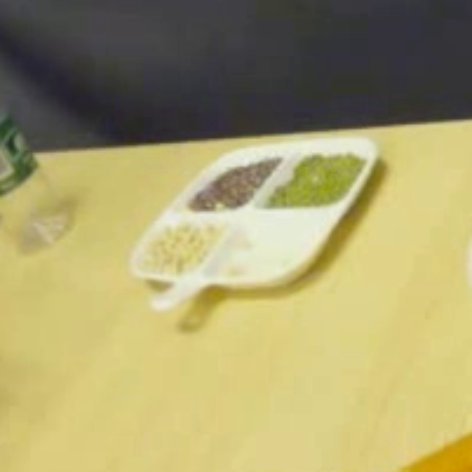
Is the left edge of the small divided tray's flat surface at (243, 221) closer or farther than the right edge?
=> Farther
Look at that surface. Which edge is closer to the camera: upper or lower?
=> Lower
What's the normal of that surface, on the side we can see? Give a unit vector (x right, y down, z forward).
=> [-0.44, -0.74, -0.51]
